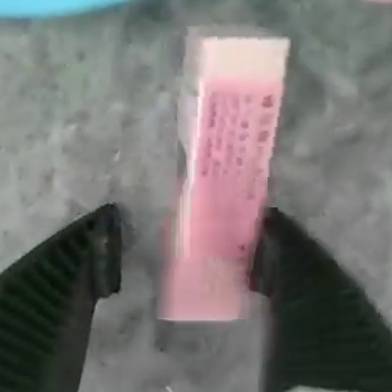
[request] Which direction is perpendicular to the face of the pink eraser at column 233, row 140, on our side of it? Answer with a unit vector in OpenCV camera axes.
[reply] (0.15, 0.55, -0.82)
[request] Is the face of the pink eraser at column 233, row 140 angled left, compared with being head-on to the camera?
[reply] Nope.
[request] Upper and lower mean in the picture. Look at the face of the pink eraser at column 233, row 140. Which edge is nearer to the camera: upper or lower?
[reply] Upper.
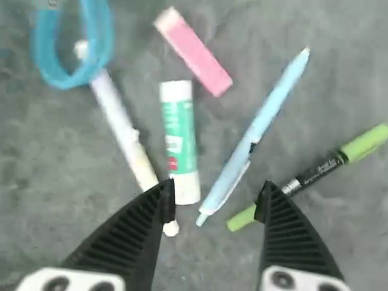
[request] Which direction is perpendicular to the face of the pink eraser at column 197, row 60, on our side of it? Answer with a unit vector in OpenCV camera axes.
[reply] (0.12, 0.14, -0.98)
